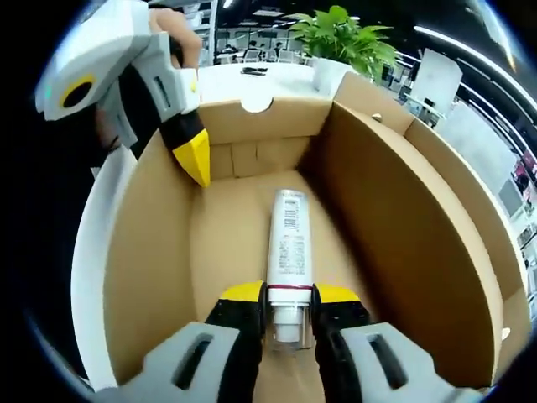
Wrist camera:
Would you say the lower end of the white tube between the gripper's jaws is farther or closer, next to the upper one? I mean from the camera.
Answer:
closer
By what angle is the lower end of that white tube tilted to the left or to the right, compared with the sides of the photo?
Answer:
0 deg
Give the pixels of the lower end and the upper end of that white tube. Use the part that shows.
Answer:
(289, 348) and (288, 190)
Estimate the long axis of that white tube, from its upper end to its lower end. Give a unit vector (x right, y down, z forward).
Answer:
[-0.06, 0.78, -0.62]
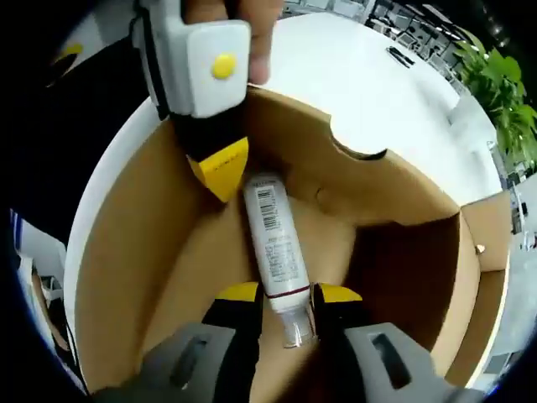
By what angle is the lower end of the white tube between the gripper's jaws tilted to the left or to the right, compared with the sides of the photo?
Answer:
14 deg right
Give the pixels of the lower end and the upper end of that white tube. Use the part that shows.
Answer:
(302, 345) and (260, 174)
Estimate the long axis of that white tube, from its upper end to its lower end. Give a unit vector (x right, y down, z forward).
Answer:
[0.22, 0.92, -0.34]
